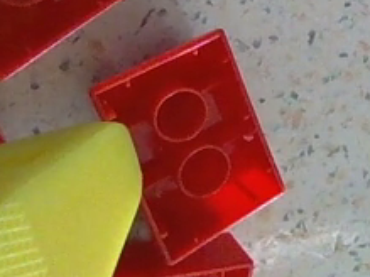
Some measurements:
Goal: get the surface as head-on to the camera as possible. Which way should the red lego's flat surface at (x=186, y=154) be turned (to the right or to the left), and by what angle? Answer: Turn it left by 14 degrees.
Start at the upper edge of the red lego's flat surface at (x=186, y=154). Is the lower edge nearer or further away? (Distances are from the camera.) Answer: Further away.
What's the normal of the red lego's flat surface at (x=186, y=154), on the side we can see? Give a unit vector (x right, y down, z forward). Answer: (0.22, 0.32, -0.92)
